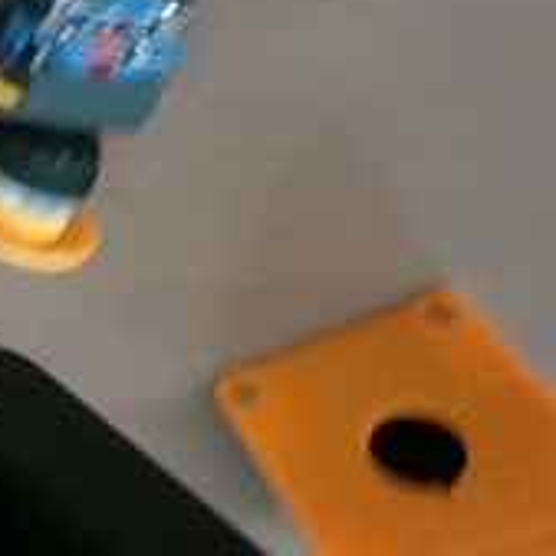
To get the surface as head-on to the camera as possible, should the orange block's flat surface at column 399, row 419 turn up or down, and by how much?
Turn it down by 31°.
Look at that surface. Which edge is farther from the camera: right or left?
The left edge.
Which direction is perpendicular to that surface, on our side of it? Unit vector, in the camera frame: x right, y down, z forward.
(-0.22, -0.57, -0.79)
